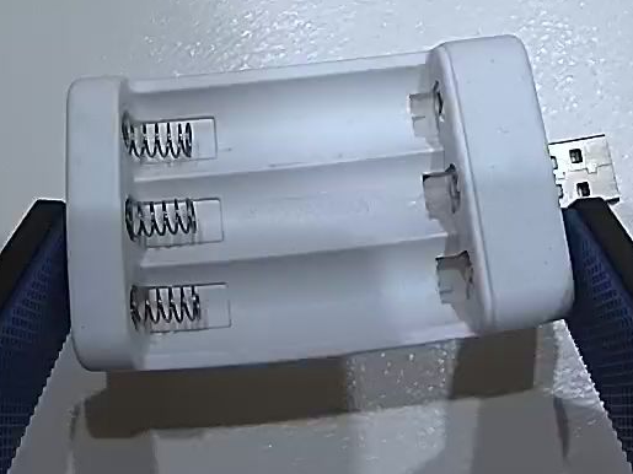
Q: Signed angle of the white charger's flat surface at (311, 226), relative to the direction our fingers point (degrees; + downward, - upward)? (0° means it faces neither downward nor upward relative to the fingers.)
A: -44
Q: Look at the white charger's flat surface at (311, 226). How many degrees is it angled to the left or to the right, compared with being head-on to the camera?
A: 1° left
